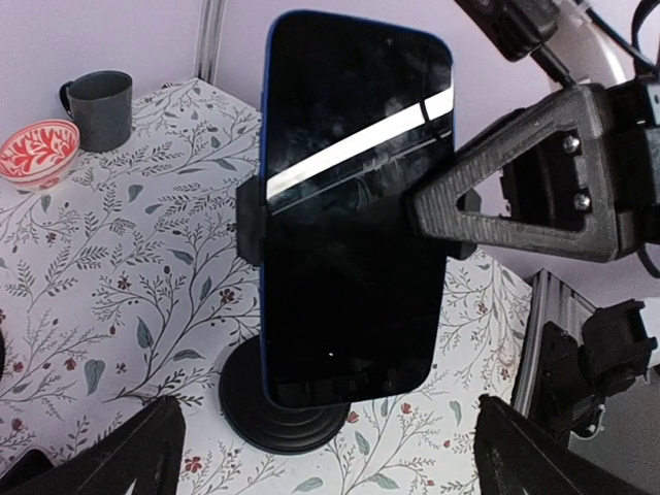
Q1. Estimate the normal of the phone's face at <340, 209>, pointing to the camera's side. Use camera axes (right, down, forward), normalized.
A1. (0.25, 0.20, -0.95)

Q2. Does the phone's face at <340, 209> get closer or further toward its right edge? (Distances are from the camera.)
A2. further

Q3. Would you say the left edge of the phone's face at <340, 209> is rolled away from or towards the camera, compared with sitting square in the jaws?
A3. towards

